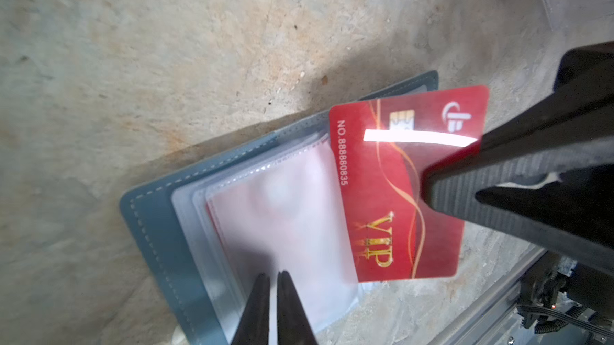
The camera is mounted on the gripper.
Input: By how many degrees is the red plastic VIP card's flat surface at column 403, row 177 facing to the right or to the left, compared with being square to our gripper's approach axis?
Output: 6° left
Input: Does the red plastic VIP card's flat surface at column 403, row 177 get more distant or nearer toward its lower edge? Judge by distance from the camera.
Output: More distant
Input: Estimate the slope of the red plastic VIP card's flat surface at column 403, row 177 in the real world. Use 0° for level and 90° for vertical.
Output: 33°
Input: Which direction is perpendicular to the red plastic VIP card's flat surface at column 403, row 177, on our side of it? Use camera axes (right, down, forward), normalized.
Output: x=0.04, y=0.44, z=-0.90
